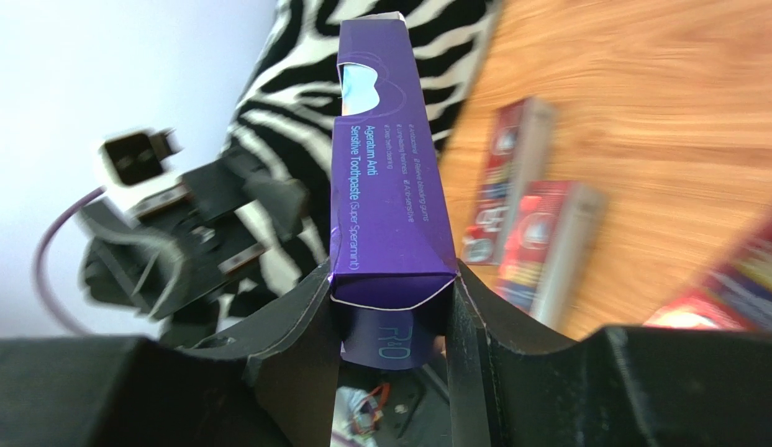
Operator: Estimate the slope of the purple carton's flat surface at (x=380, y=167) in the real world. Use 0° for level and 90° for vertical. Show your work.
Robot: Normal (right, down, forward): x=0.01, y=-0.67, z=-0.74
Up: x=-0.83, y=-0.35, z=-0.43
Result: 57°
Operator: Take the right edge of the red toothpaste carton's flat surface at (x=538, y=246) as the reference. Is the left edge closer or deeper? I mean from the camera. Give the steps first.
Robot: Normal (right, down, forward): x=-0.84, y=-0.32, z=-0.45
Result: deeper
